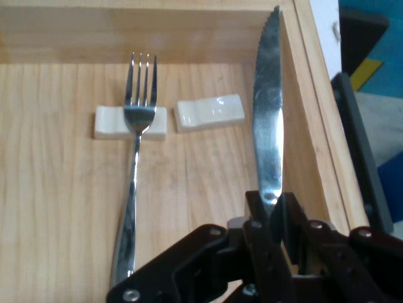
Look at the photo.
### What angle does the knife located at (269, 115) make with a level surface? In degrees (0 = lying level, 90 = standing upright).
18°.

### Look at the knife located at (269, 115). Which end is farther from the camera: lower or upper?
Upper.

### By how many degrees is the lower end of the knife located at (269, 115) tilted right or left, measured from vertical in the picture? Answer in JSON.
{"direction": "none", "degrees": 0}

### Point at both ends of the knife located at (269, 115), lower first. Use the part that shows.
(269, 217) and (269, 7)

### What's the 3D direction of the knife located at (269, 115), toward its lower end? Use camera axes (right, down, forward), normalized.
[-0.01, 1.00, -0.08]

